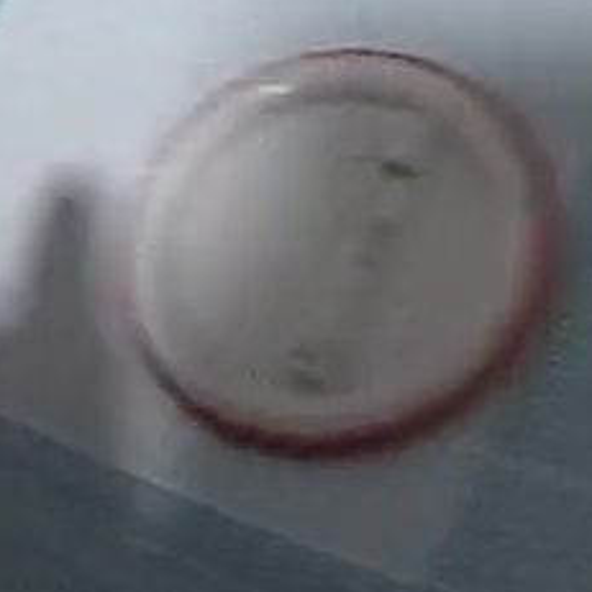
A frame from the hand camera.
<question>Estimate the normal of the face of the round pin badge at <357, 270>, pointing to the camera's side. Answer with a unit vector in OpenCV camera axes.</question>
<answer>x=-0.29, y=-0.36, z=-0.88</answer>
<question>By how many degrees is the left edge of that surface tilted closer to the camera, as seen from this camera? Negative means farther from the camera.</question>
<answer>-16</answer>
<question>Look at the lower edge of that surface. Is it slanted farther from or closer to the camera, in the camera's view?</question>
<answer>closer</answer>
